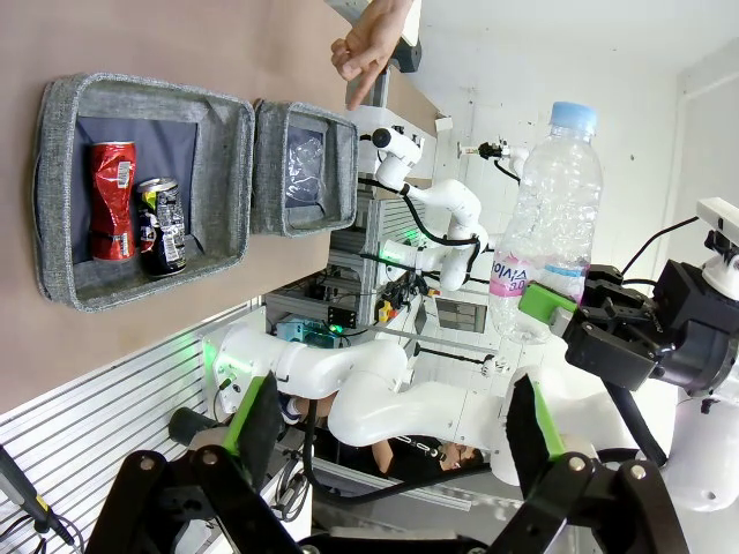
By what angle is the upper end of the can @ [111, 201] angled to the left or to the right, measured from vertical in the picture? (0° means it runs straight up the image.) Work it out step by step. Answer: Ends: upper [114, 142]; lower [112, 260]
Result: To the right by 1°.
